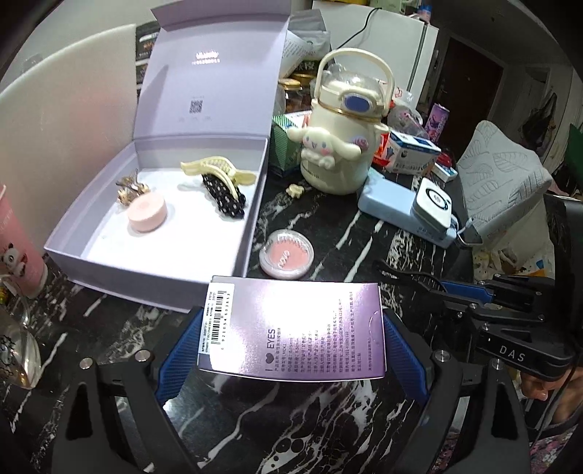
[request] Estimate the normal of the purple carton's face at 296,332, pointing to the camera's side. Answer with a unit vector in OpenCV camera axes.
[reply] x=0.03, y=-0.56, z=-0.83
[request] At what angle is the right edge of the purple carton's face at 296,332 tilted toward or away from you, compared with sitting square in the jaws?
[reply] away by 1 degree
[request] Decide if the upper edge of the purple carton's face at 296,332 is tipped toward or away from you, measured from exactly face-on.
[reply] away
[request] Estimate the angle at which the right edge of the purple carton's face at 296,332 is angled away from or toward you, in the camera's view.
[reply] away by 3 degrees
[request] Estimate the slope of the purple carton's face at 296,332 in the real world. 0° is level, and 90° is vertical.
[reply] 9 degrees
